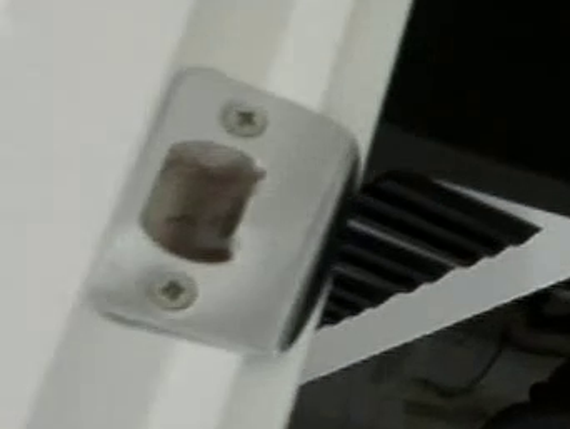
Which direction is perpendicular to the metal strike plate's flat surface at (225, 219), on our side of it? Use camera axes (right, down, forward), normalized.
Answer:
x=0.43, y=-0.24, z=-0.87
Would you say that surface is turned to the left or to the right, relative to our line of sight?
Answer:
To the right.
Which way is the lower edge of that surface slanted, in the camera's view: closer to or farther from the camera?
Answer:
Closer to the camera.
